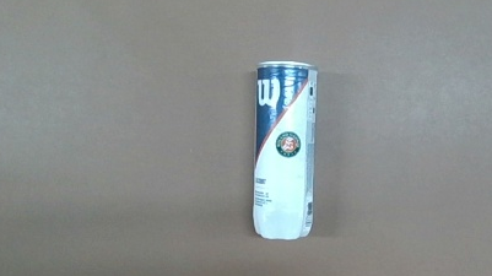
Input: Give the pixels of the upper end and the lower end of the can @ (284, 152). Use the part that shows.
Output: (285, 62) and (282, 238)
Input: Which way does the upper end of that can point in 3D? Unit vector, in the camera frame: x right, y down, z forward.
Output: (0.01, -1.00, -0.05)
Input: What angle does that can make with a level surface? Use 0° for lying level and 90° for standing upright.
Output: 2°
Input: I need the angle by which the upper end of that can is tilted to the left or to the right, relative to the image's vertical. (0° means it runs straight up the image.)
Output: 1° right
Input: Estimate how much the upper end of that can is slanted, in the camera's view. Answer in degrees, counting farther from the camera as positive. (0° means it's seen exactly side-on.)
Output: -5
